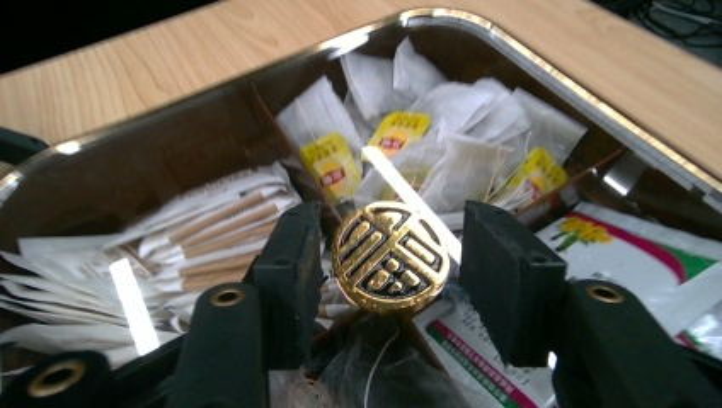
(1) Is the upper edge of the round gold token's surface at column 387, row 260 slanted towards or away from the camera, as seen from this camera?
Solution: Away.
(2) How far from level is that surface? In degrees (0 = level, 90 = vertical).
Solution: 2 degrees.
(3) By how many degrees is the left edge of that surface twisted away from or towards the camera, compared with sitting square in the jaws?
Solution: Away by 4 degrees.
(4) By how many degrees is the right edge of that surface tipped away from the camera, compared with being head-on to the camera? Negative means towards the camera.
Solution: 0
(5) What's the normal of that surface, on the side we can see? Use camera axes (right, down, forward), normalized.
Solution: [-0.06, -0.53, -0.84]
